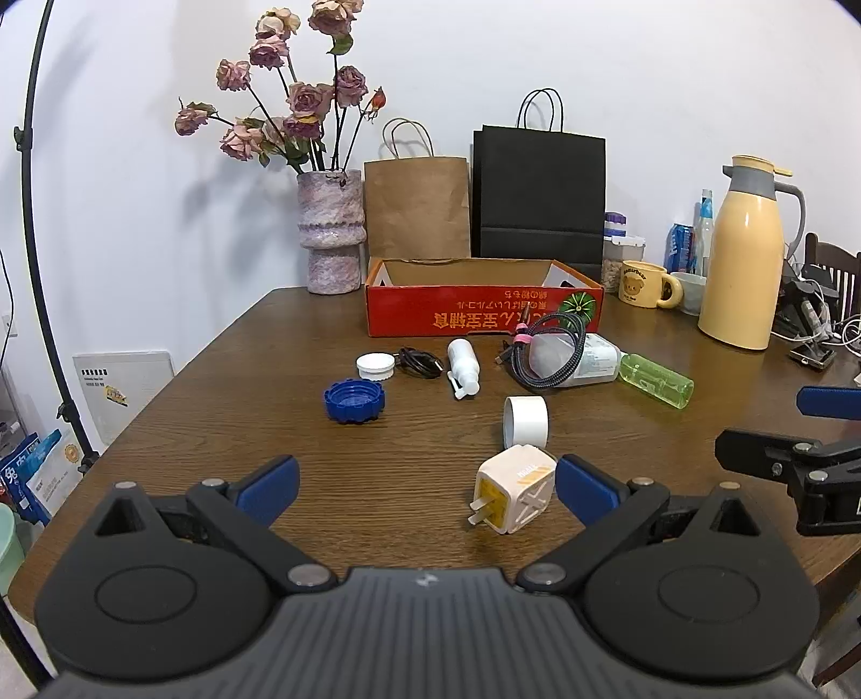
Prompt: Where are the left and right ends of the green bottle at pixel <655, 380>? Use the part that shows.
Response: <620, 362> and <689, 398>

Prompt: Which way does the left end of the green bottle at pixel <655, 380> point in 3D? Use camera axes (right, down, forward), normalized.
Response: (-0.50, -0.36, 0.79)

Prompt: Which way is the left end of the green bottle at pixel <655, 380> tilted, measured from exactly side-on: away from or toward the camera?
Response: away

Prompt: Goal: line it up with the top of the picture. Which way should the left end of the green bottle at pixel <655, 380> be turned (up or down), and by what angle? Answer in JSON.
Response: {"turn": "down", "degrees": 28}

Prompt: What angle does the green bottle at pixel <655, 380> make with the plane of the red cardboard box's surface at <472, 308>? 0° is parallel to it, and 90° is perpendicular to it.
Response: 63 degrees

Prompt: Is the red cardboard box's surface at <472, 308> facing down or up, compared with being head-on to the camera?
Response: down

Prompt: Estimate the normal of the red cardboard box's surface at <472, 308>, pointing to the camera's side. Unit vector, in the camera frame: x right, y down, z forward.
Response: (0.04, 0.43, -0.90)

